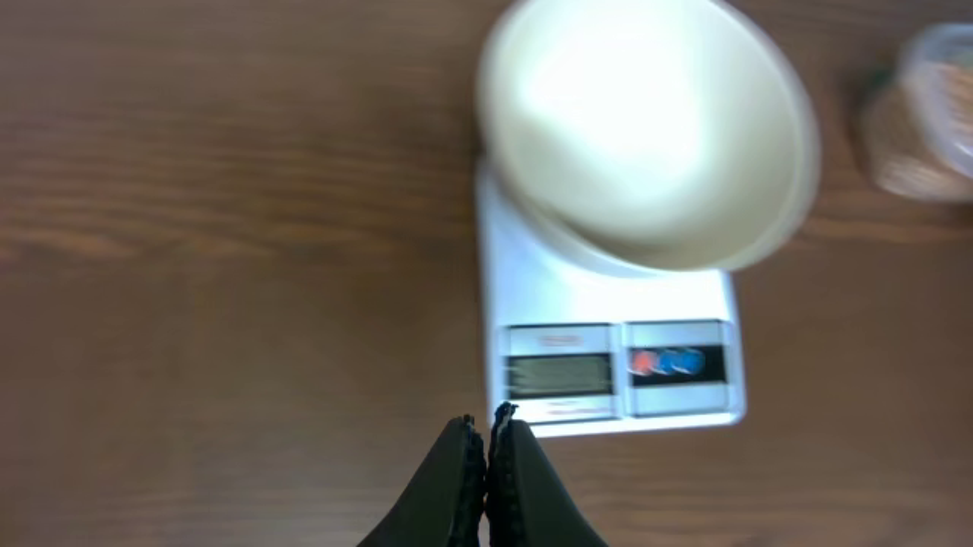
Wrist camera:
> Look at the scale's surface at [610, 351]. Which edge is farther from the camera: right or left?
Right.
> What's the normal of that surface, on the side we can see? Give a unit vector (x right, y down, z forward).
x=0.15, y=-0.18, z=-0.97
